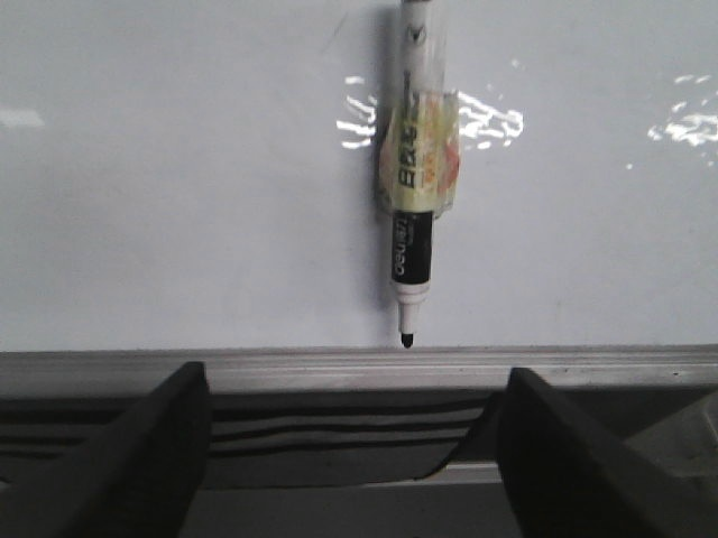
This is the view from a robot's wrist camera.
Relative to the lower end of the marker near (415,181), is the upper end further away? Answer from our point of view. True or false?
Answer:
False.
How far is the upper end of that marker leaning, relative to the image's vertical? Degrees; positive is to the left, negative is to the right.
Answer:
-3
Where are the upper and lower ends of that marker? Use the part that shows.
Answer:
(423,0) and (407,348)
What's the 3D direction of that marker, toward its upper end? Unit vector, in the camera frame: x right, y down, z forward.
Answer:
[0.01, -0.92, -0.39]
